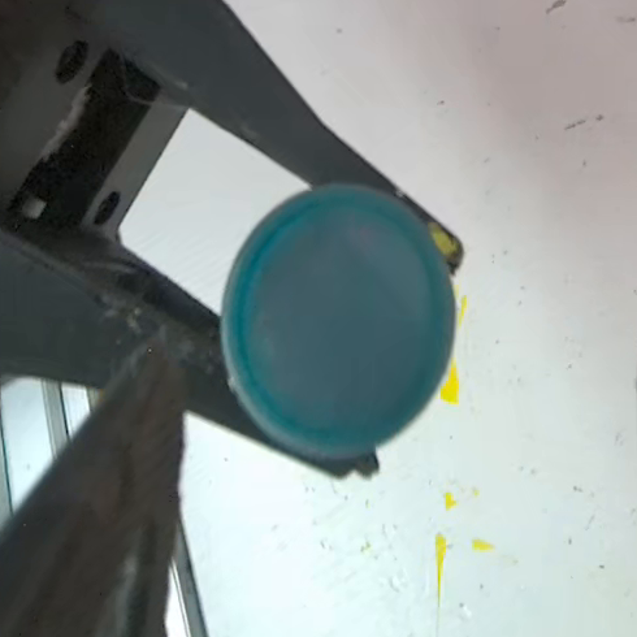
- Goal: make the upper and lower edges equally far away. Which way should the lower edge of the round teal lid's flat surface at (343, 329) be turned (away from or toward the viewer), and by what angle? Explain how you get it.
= Normal (right, down, forward): x=-0.14, y=-0.03, z=-0.99
Result: Turn it 1° away from the viewer.
